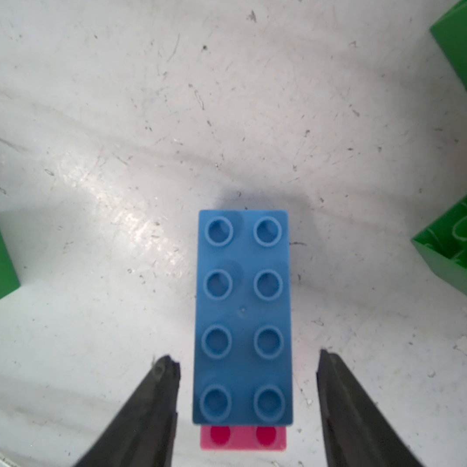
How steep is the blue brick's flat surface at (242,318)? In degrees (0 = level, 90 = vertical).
21 deg
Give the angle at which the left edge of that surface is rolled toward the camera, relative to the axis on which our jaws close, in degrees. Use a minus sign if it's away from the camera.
2
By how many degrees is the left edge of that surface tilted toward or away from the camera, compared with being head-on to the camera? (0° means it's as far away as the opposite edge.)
toward by 1 deg
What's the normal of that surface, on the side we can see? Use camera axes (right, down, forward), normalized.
(-0.01, -0.10, -0.99)
